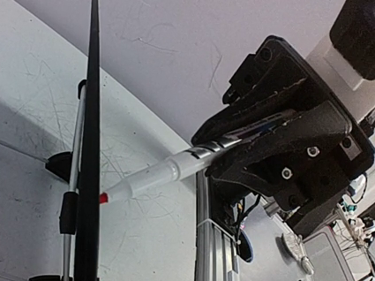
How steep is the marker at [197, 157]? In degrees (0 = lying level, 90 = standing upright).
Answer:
39 degrees.
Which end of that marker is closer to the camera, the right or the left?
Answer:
Left.
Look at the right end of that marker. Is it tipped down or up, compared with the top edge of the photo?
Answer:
Up.
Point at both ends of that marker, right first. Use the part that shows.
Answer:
[294, 109] and [99, 201]
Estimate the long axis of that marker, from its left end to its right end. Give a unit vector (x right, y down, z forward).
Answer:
x=0.81, y=-0.34, z=0.48
